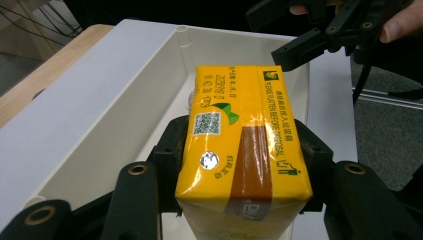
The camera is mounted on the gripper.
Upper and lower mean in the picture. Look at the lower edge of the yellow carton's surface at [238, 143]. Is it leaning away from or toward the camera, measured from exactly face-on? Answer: toward the camera
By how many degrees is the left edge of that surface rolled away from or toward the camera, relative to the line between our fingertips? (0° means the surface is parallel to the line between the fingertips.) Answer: 1° away from the camera
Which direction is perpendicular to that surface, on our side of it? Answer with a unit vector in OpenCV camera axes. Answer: x=-0.02, y=-0.58, z=-0.82
